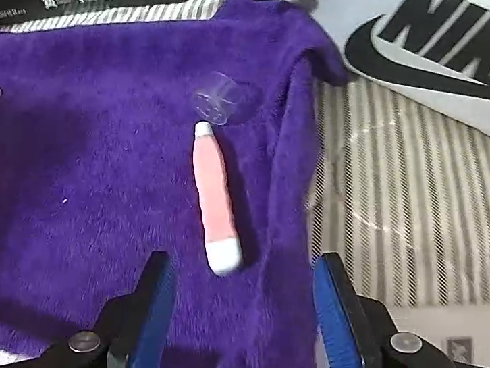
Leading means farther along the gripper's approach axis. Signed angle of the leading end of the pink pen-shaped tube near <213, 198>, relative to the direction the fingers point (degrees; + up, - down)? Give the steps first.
Ends: upper <200, 121>; lower <227, 274>
Axis, lower to upper (right, down, forward): (-0.19, -0.83, 0.53)
Fingers: (0.00, -0.32, 0.95)
Result: 39
